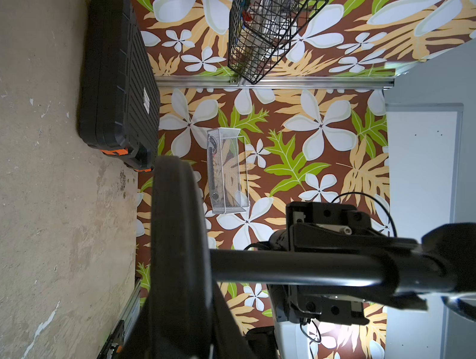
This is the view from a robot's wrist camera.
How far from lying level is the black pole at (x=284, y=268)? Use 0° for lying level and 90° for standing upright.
80 degrees
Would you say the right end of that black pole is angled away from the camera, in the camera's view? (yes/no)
yes
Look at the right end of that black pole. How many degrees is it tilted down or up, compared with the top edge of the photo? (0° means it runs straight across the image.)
down by 3 degrees
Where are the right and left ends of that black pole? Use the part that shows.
(x=385, y=273) and (x=210, y=264)
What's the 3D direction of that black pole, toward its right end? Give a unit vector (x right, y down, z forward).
[0.92, 0.10, 0.37]
